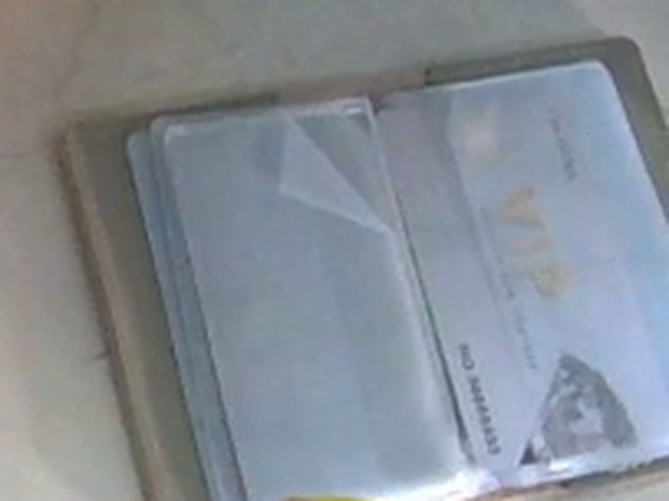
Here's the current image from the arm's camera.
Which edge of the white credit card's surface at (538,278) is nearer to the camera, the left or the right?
Left.
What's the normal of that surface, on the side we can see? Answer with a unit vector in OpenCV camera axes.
(0.58, -0.16, -0.80)
